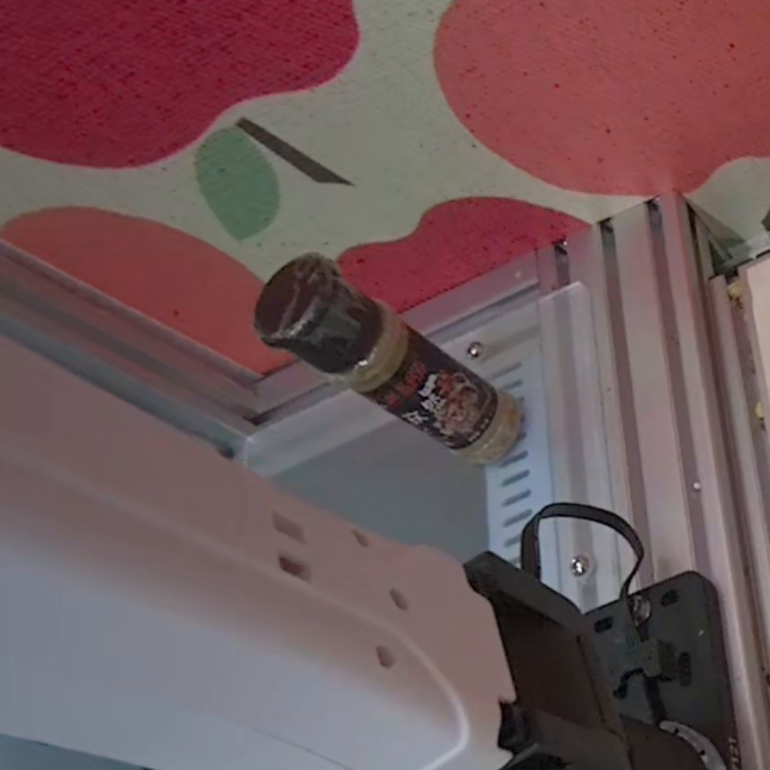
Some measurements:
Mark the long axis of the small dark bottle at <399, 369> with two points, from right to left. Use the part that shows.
<513, 444> and <266, 282>
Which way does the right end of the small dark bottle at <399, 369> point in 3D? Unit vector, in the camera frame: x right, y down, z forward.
(0.72, 0.47, 0.51)
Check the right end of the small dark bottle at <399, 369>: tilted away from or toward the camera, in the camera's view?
Away
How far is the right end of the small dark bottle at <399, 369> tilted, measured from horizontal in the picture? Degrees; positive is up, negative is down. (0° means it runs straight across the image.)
-33
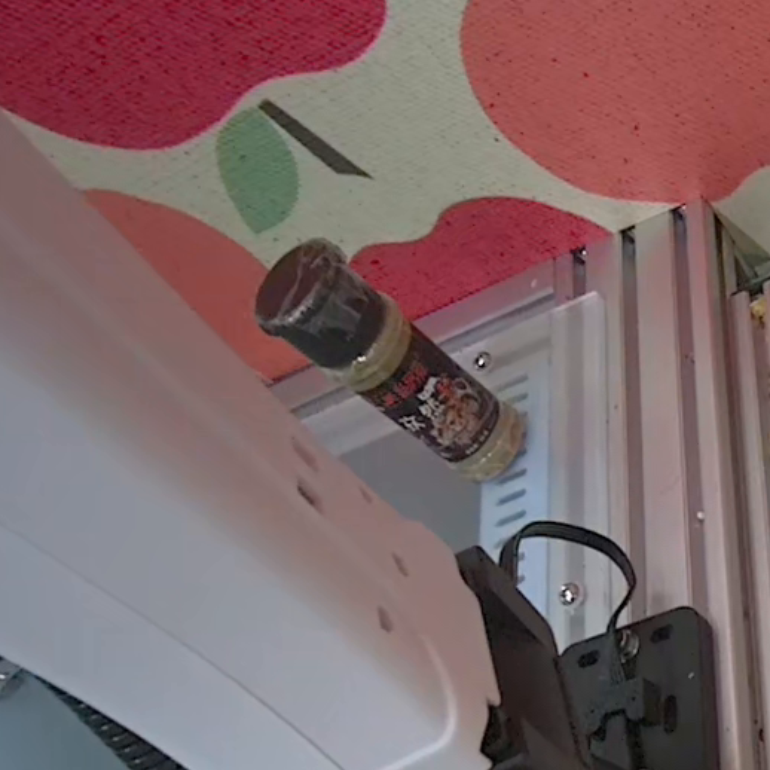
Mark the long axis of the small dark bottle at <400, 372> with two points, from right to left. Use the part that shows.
<512, 462> and <271, 267>
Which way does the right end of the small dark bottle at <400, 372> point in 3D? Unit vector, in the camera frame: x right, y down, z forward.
(0.70, 0.54, 0.46)
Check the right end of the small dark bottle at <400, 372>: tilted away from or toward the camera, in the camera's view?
Away
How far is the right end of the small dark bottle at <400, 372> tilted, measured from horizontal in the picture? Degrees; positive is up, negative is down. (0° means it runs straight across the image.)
-39
